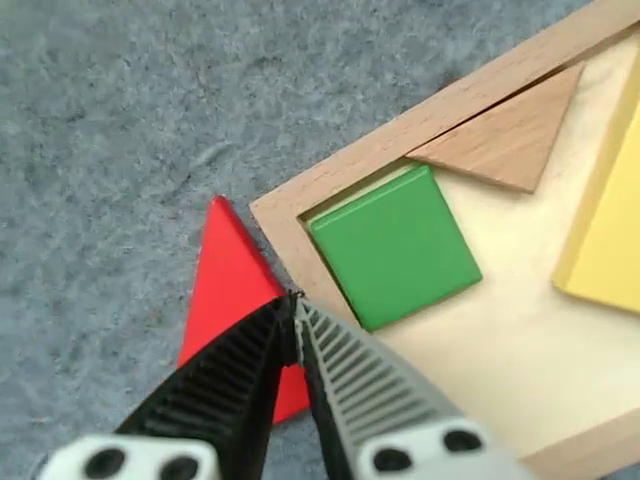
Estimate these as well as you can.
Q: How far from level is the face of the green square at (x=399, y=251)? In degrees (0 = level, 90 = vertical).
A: 0°.
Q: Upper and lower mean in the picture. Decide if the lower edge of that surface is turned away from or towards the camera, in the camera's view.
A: Away.
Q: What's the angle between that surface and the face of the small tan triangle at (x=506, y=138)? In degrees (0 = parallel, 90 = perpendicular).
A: 3°.
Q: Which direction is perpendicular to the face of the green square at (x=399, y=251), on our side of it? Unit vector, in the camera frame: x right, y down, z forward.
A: x=-0.10, y=0.18, z=-0.98
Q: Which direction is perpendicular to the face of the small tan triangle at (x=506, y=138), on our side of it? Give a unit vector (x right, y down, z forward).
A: x=-0.12, y=0.14, z=-0.98
